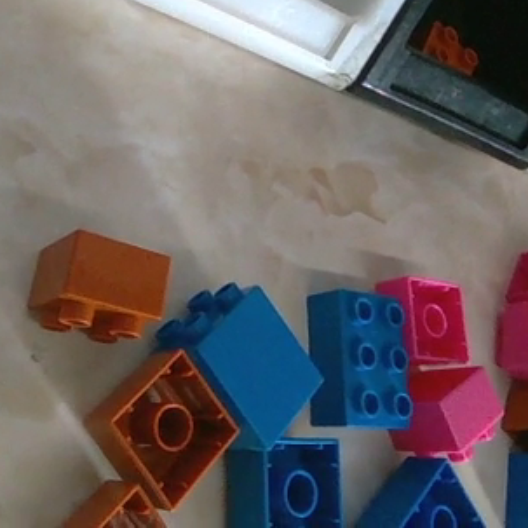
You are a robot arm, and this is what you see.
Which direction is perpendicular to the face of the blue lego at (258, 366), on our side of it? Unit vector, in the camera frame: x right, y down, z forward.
(0.56, -0.19, -0.80)
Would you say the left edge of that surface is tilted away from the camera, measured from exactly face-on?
no
